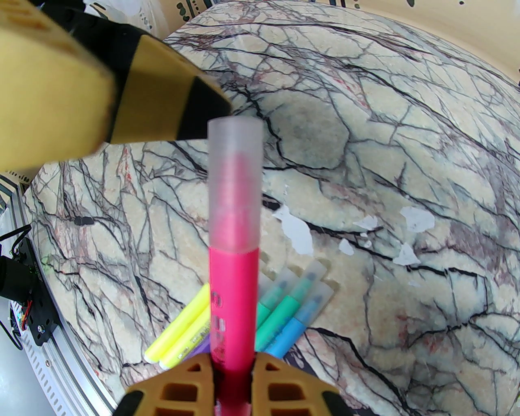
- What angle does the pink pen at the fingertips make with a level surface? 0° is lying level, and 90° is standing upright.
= 30 degrees
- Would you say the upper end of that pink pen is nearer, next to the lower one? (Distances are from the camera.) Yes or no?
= yes
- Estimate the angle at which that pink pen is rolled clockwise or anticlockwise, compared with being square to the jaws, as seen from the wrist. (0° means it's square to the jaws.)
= 1 degree clockwise
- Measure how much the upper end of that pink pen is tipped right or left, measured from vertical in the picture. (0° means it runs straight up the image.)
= 0 degrees
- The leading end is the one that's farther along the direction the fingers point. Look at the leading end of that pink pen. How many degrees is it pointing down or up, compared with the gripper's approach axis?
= 69 degrees up
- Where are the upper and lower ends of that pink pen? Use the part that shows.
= <235, 116> and <233, 415>
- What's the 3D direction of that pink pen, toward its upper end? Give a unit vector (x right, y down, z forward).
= x=0.02, y=-1.00, z=-0.10
